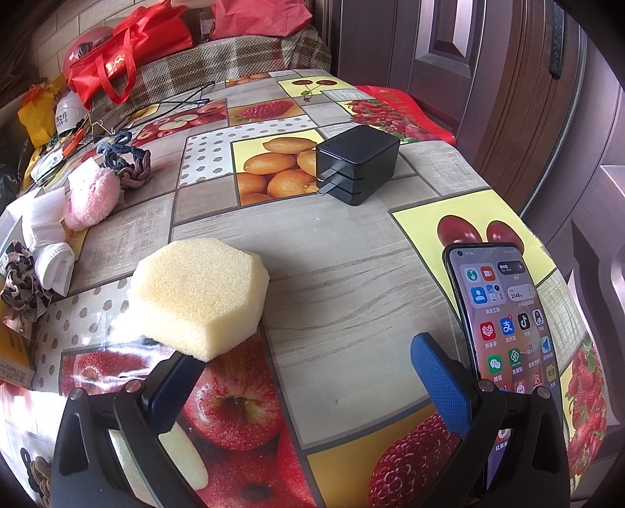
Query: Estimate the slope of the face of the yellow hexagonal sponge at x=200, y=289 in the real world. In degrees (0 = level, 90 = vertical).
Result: 11°
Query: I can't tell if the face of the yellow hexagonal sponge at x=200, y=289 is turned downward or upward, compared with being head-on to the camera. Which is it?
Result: upward
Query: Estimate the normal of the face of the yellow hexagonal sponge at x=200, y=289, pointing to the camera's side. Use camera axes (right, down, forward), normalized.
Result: [0.13, -0.72, -0.68]
